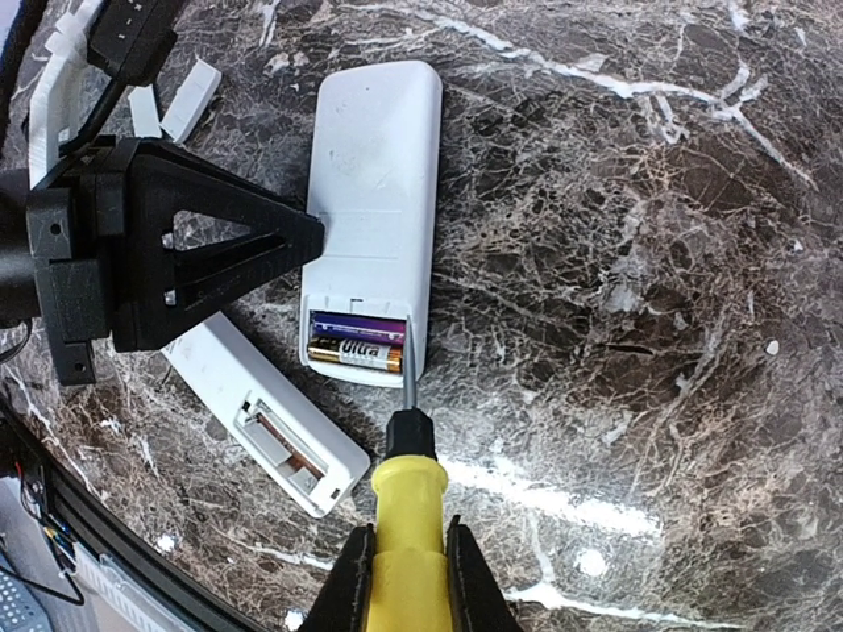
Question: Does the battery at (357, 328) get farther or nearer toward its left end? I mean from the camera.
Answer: Farther.

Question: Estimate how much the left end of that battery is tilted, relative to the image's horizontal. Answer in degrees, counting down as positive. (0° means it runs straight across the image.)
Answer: -7

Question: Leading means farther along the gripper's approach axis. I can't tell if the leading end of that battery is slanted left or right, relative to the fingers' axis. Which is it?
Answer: Left.

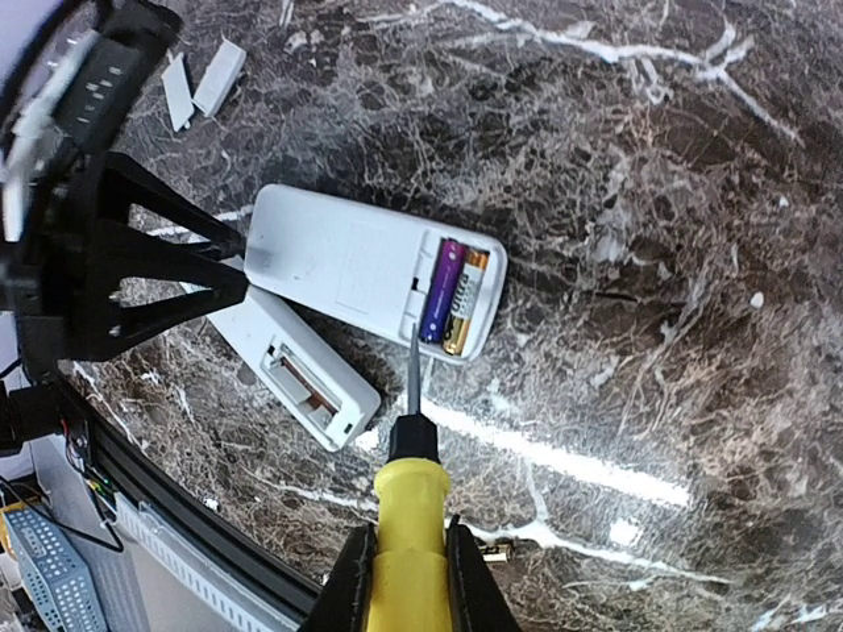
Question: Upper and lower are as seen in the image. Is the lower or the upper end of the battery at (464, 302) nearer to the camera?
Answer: The upper end.

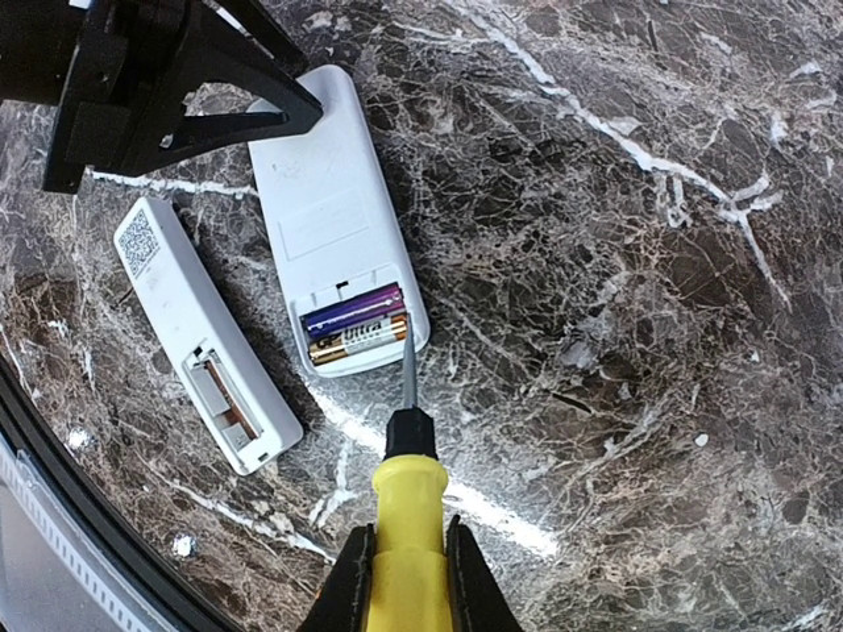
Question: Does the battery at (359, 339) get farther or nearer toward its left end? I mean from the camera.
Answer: Farther.

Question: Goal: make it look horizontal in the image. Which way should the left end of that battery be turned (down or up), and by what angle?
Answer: Turn it up by 18°.

